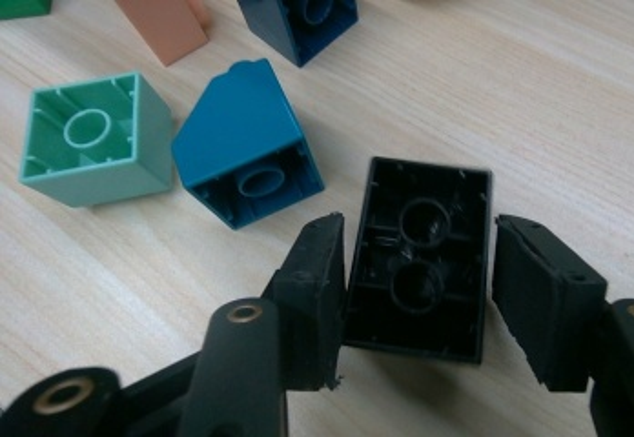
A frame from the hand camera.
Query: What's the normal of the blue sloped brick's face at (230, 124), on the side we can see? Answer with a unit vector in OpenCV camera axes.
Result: x=-0.19, y=-0.37, z=-0.91
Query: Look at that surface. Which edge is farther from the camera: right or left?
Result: Left.
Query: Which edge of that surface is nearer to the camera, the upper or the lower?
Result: Lower.
